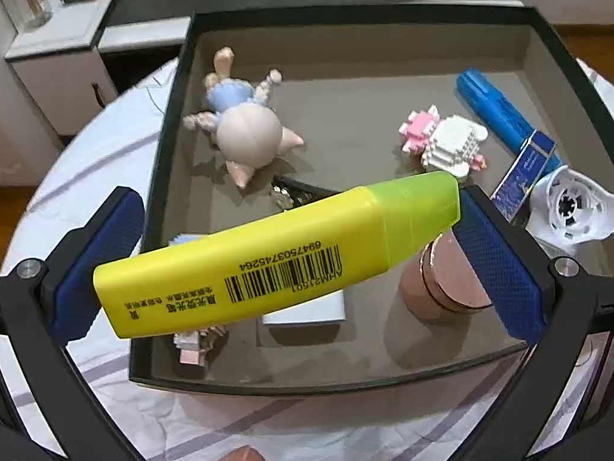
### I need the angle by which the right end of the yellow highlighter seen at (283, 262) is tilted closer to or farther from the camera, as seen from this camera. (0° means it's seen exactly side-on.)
Farther from the camera by 6 deg

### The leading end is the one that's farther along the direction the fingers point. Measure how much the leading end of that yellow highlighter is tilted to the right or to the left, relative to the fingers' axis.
To the right by 72 deg

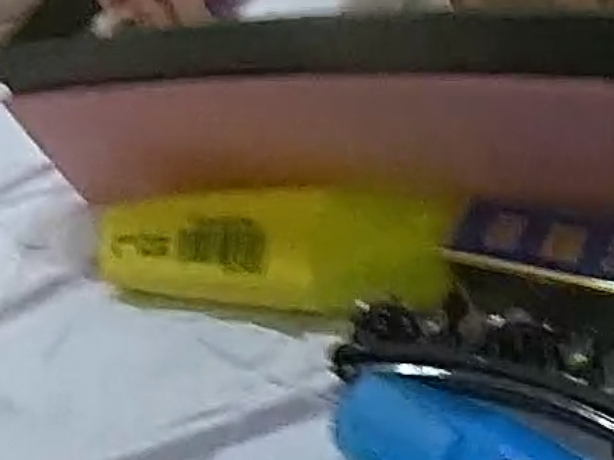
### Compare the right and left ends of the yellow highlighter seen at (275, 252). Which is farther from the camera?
The left end

